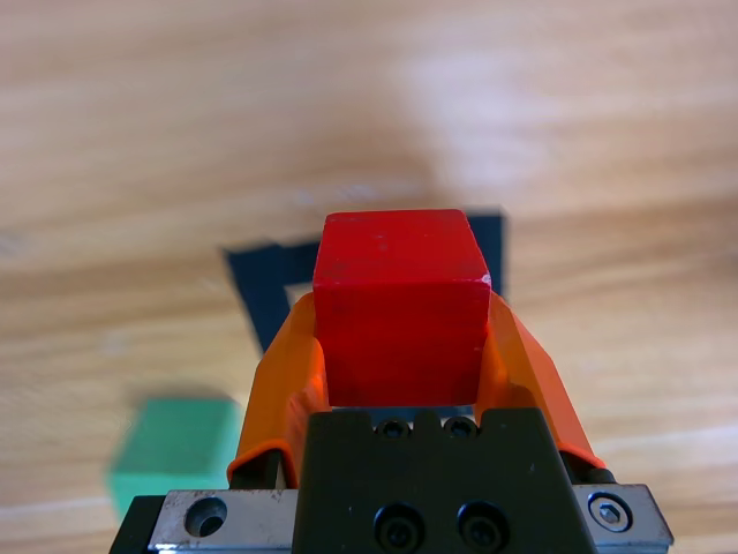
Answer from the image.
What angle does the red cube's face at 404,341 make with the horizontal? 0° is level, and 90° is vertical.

2 deg

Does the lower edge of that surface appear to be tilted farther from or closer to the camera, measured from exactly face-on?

farther

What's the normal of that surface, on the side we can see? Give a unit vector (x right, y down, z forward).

x=-0.02, y=0.49, z=-0.87

